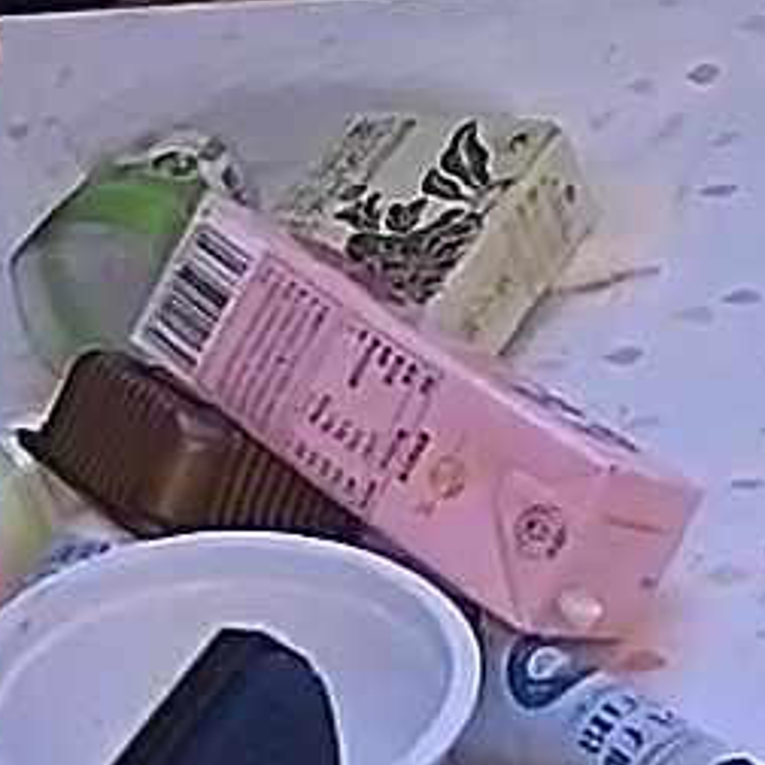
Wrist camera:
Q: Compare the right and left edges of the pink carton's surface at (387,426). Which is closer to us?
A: the right edge
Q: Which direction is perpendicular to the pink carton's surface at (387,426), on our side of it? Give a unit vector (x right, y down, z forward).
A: [-0.51, -0.15, -0.85]
